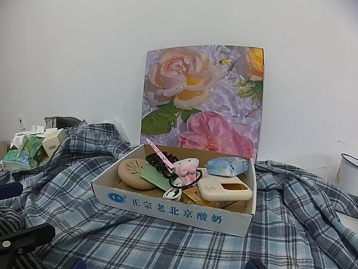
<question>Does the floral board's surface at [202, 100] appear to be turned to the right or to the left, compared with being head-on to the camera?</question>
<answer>left</answer>
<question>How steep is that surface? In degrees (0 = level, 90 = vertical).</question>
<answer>76 degrees</answer>
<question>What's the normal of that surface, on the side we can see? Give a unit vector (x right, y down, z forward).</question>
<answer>[-0.39, -0.02, -0.92]</answer>
